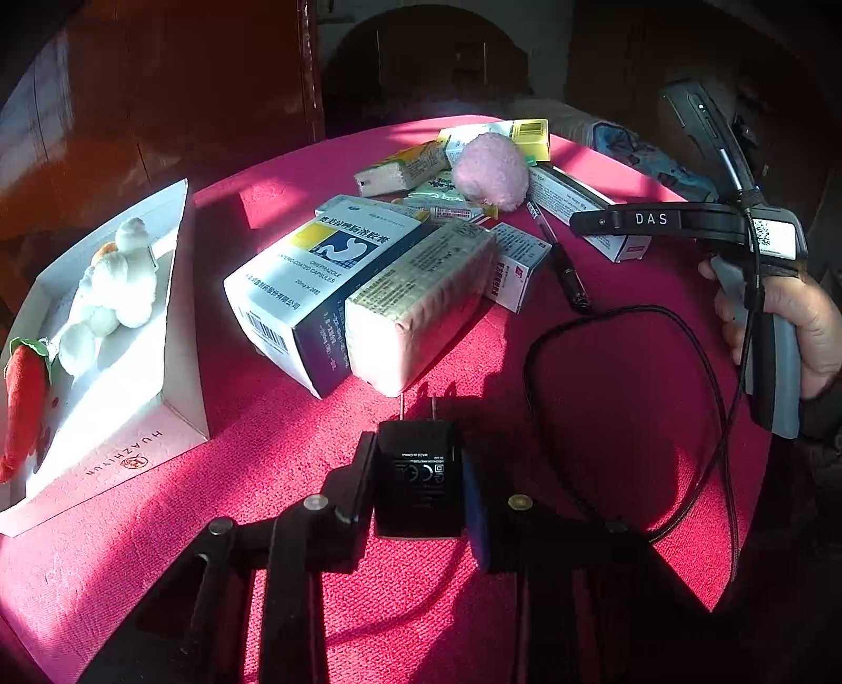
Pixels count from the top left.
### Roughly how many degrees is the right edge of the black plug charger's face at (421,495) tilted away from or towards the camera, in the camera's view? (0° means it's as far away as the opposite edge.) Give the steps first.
Normal (right, down, forward): (-0.01, -0.14, -0.99)
Result: 1° towards

